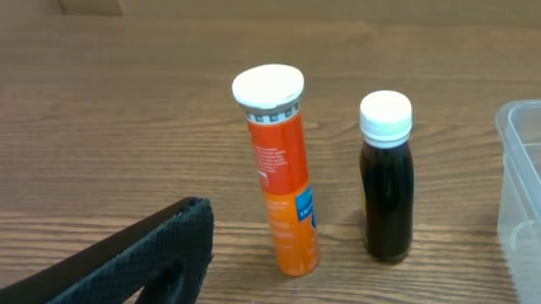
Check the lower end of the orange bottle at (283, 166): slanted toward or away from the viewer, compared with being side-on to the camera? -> away from the viewer
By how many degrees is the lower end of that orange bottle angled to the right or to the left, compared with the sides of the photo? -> 9° to the right
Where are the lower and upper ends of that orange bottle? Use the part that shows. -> (300, 275) and (268, 64)
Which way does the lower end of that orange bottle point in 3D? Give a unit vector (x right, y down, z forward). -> (0.14, 0.76, 0.63)
